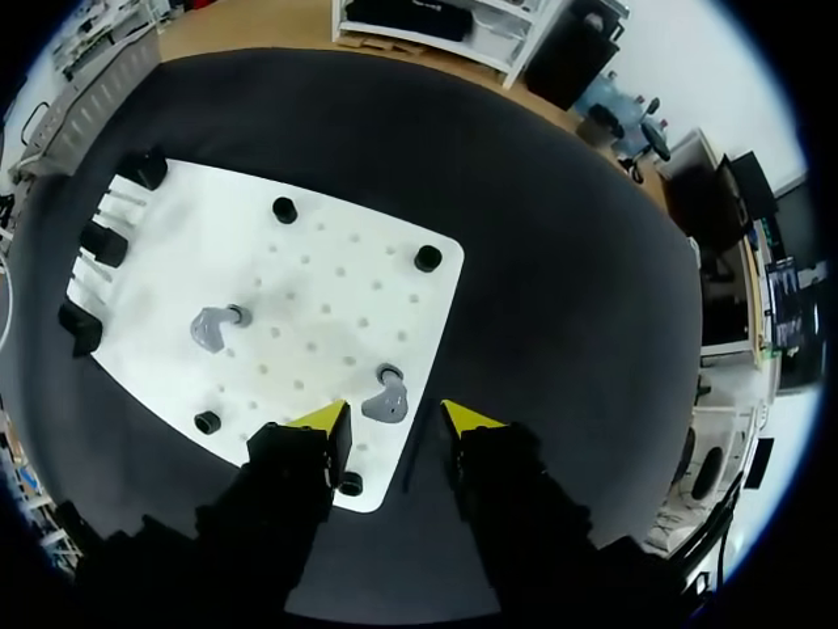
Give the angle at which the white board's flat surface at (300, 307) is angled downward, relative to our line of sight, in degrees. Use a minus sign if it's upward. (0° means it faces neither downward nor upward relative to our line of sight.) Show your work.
Normal (right, down, forward): x=0.22, y=-0.13, z=-0.97
Result: -9

